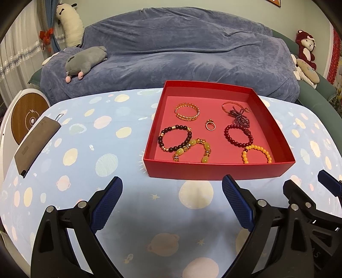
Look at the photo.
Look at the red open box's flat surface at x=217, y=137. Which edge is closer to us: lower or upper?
Lower
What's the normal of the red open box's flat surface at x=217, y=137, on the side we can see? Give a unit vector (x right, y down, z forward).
(-0.03, -0.66, -0.75)
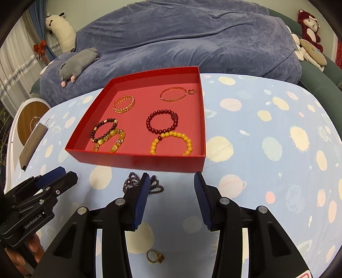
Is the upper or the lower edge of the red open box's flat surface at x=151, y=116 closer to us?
Lower
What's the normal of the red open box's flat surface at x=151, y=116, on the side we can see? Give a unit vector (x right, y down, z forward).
(-0.15, -0.59, -0.79)
